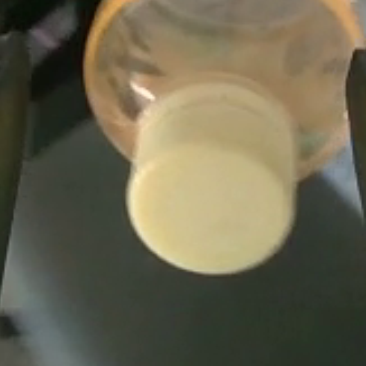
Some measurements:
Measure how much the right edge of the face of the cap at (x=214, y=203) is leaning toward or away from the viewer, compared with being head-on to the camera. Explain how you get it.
Normal (right, down, forward): x=-0.09, y=0.49, z=-0.87
Result: toward by 4°

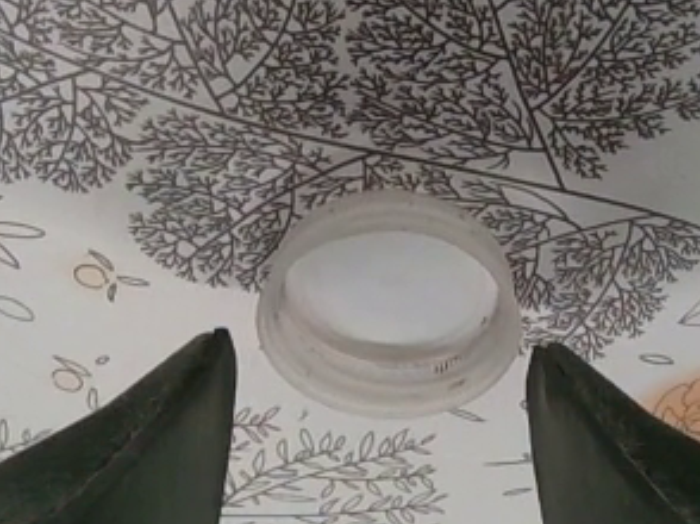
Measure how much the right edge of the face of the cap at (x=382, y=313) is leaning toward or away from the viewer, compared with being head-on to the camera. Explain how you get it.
Normal (right, down, forward): x=-0.07, y=0.64, z=-0.76
Result: toward by 3°

